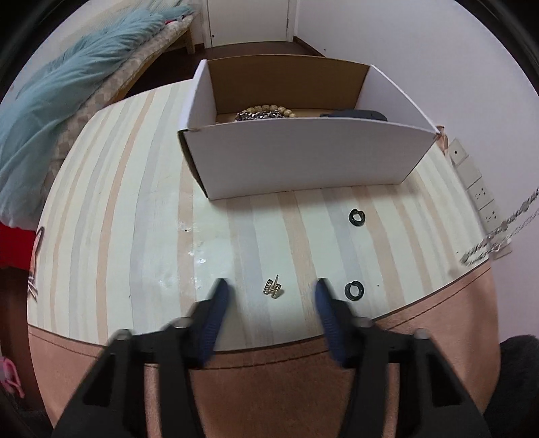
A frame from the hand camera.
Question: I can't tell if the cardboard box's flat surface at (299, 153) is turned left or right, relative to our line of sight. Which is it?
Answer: right

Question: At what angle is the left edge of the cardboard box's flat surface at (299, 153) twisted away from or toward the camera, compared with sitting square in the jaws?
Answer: toward the camera by 9 deg

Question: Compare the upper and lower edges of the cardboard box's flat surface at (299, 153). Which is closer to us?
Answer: the upper edge

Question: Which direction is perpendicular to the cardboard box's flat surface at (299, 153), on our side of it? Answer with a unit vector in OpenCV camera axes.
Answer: x=0.15, y=0.89, z=-0.43

